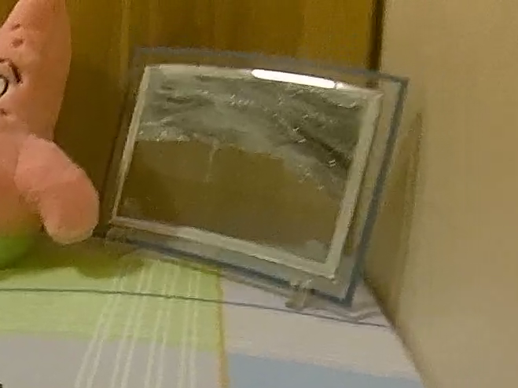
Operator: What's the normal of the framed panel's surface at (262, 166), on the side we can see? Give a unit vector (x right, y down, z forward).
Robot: x=-0.39, y=-0.14, z=-0.91
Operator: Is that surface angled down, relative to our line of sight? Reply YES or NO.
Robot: NO
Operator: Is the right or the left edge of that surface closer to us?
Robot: right
